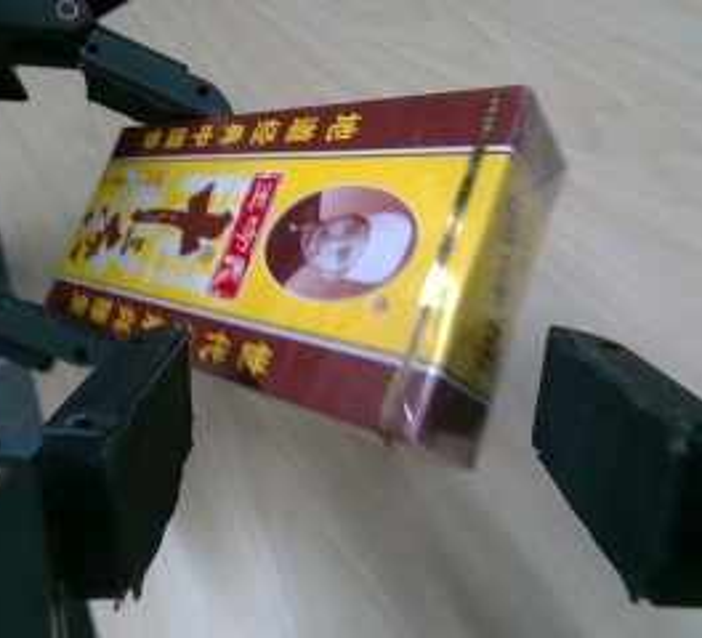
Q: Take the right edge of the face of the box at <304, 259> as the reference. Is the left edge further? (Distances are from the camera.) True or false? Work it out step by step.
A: Normal (right, down, forward): x=-0.49, y=-0.32, z=-0.81
Result: true
